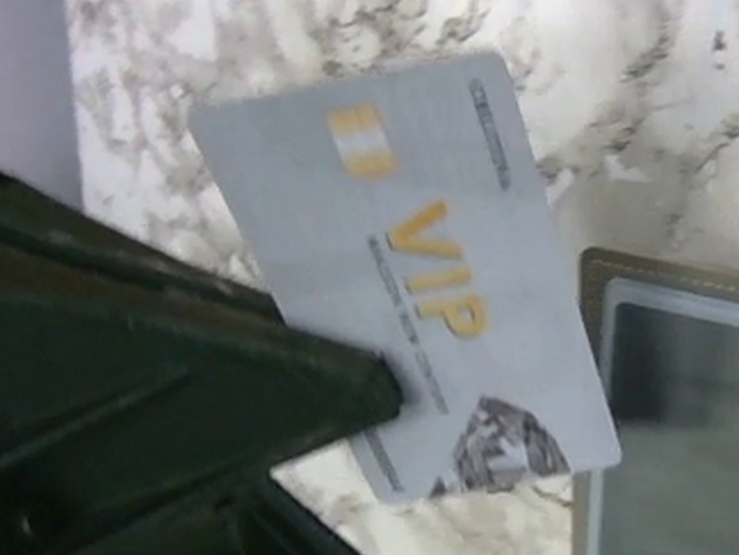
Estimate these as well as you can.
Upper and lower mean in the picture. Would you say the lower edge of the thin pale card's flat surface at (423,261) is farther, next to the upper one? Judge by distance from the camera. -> yes
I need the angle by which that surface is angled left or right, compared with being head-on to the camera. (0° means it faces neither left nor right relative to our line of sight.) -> left by 8 deg
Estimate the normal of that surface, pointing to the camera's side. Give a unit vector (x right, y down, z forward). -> (-0.17, 0.38, -0.91)
